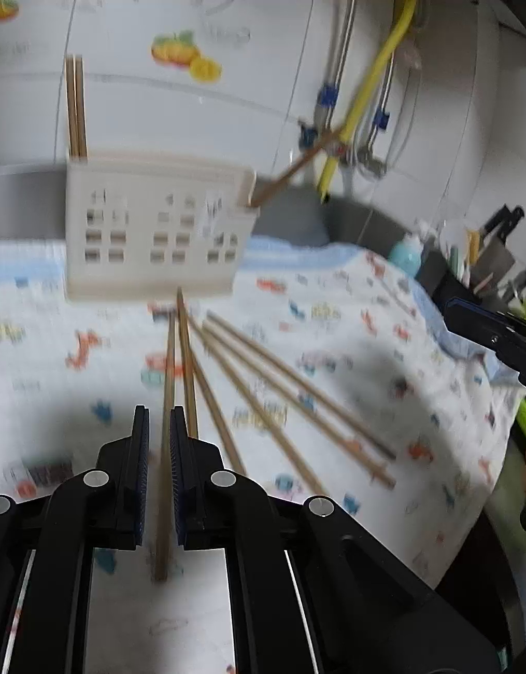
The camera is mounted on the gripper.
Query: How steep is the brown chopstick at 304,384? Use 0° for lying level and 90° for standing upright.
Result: 1 deg.
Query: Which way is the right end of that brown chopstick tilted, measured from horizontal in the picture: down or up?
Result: Down.
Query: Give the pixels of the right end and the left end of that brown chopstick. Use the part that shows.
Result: 396,458 and 208,313
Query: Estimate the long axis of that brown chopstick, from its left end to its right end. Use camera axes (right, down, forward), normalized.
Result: (0.80, 0.57, -0.17)
